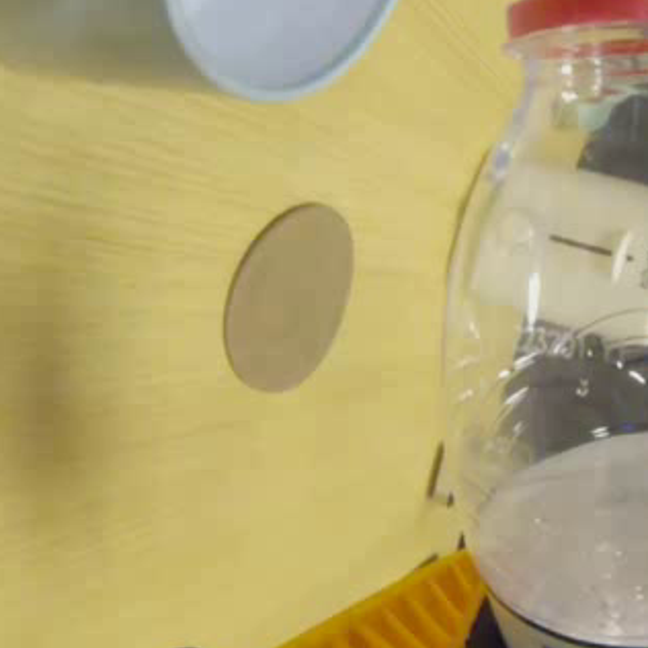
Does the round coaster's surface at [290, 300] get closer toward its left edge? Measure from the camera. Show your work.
Normal (right, down, forward): x=0.80, y=0.30, z=-0.52
Result: yep
